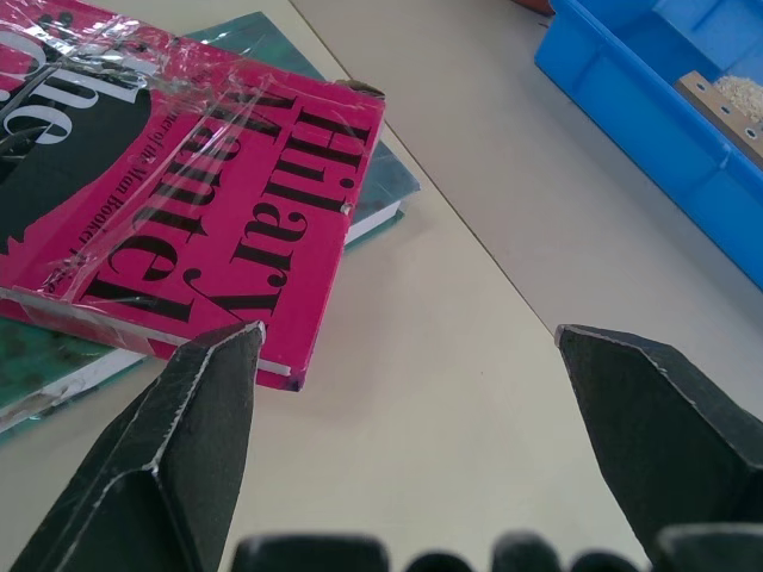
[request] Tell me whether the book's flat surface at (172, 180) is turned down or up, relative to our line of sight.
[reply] Up
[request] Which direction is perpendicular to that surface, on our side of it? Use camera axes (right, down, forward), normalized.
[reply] [0.28, -0.44, -0.85]
